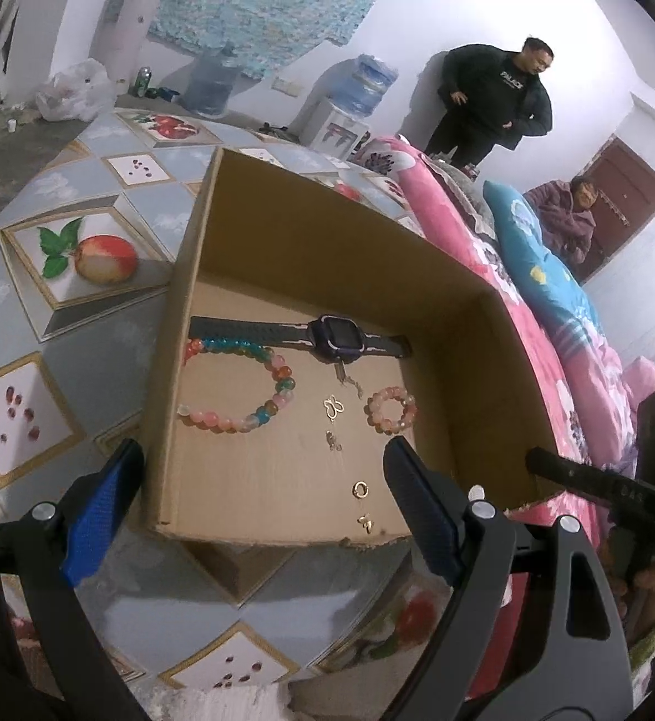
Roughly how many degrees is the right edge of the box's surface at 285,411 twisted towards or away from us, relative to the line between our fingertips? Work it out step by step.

Normal (right, down, forward): x=0.53, y=-0.46, z=-0.72
Line between the fingertips: x=0.98, y=0.00, z=0.19
Result: 22° away from us

